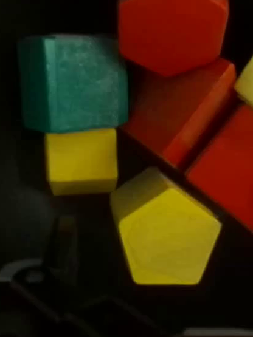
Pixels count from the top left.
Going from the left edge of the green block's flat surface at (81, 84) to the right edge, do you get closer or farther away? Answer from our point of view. farther away
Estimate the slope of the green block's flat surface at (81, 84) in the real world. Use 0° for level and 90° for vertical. 24 deg
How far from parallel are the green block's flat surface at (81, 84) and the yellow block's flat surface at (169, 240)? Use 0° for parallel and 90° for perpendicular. 25 deg
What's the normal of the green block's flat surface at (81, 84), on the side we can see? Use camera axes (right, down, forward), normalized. x=0.50, y=0.28, z=-0.82
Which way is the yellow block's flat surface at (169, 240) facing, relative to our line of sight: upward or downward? down
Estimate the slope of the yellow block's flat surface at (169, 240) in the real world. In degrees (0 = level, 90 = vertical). 2 deg
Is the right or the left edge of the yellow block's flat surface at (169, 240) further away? right
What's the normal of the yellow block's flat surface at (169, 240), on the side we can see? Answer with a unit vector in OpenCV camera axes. x=0.09, y=0.22, z=-0.97
